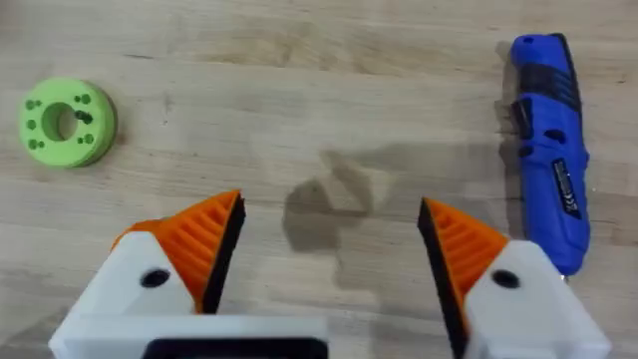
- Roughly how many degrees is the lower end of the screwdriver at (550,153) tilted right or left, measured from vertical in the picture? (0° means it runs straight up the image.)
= Right by 4 deg
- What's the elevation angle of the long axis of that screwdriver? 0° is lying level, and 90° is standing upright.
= 2 deg
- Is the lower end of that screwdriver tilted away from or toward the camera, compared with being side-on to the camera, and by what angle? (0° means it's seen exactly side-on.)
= Toward by 4 deg
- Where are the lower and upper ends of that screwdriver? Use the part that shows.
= (558,274) and (541,30)
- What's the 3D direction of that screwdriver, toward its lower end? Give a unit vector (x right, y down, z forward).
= (0.04, 1.00, -0.03)
